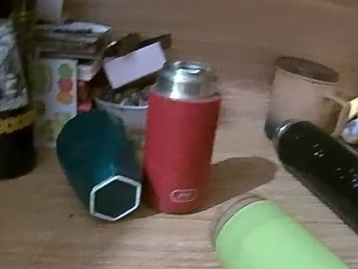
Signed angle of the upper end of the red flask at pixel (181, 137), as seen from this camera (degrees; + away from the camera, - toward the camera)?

-21

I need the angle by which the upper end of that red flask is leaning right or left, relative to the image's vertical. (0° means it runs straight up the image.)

right by 7°

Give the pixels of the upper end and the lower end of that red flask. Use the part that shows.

(191, 61) and (172, 213)

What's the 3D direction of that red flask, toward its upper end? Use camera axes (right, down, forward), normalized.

(0.11, -0.94, -0.33)

